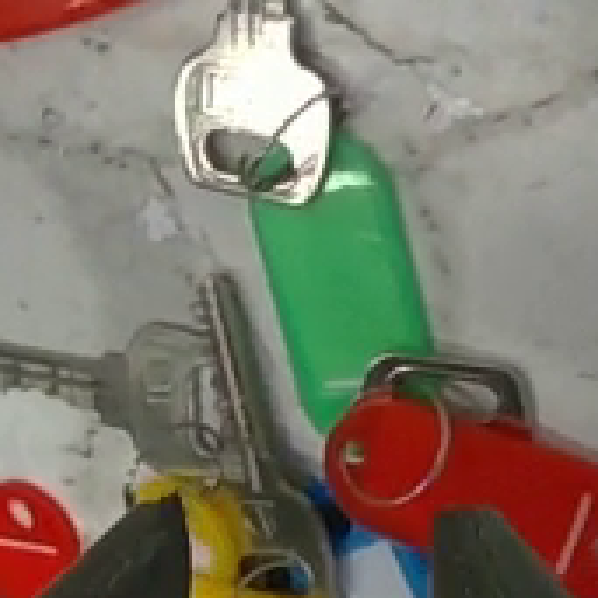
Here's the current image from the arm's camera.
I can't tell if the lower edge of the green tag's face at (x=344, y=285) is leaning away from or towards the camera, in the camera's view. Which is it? Away.
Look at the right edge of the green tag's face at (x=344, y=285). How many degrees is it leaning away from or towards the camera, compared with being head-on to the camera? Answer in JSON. {"direction": "towards", "degrees": 26}
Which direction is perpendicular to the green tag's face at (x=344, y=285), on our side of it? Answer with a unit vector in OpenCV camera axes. (-0.44, 0.33, -0.84)
